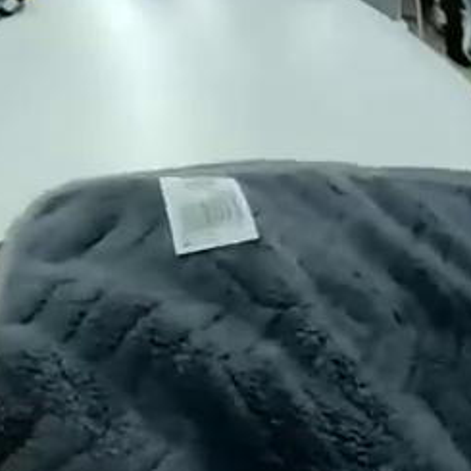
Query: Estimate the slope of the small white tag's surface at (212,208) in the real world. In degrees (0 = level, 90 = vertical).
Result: 3 degrees
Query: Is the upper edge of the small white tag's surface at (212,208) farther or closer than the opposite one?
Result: Farther
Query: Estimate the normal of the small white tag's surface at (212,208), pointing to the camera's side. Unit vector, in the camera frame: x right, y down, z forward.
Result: (0.02, -0.70, -0.72)
